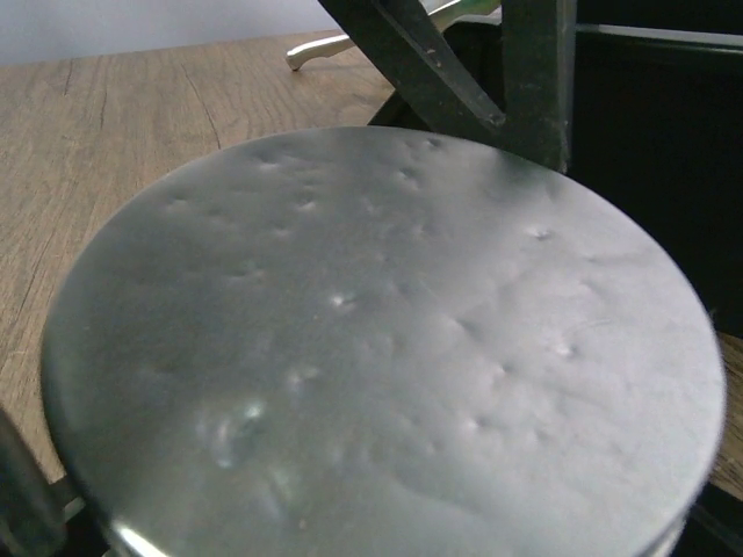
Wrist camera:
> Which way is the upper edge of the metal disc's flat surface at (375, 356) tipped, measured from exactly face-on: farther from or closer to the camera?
farther from the camera
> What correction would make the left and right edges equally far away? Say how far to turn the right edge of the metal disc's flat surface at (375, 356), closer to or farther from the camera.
turn it 1° closer to the camera
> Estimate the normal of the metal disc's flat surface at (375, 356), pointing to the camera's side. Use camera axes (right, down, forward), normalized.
x=0.00, y=-0.71, z=-0.70
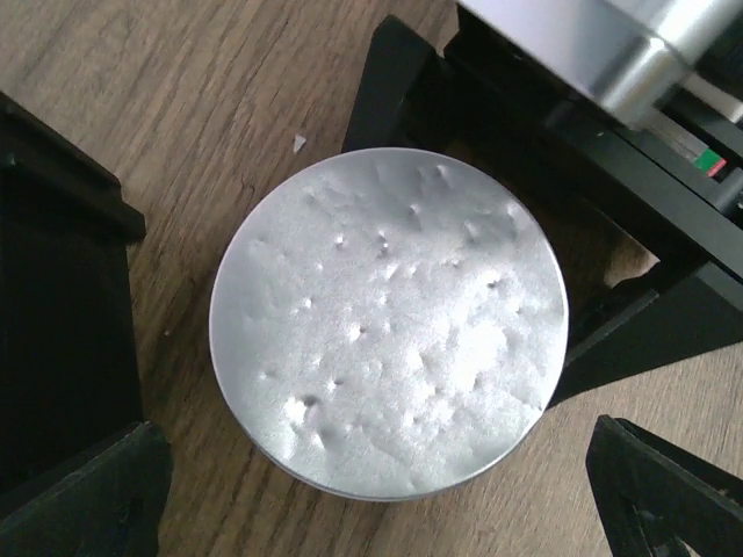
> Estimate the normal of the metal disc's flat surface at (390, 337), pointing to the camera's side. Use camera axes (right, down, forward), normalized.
x=-0.04, y=-0.26, z=-0.97
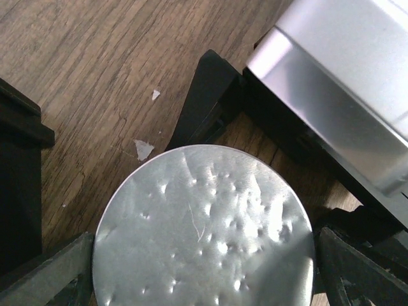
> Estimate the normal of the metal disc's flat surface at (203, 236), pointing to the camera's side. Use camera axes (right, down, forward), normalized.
x=0.11, y=-0.38, z=-0.92
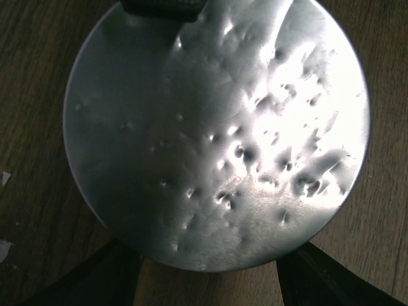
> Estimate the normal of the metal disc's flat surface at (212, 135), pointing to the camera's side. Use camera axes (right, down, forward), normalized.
x=0.00, y=0.08, z=-1.00
